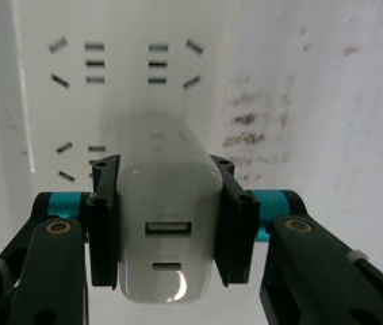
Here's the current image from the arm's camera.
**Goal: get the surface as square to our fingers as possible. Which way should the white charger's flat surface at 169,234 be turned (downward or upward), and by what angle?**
Turn it up by 2°.

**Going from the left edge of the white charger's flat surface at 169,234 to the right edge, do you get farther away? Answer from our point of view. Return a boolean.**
True

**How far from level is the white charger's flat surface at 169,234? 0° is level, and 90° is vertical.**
2°.

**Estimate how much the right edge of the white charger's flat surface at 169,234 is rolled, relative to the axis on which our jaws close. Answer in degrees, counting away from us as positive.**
1

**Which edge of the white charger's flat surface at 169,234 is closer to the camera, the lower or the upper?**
Upper.

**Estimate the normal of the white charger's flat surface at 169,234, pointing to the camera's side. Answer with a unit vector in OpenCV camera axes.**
x=0.21, y=0.34, z=-0.92

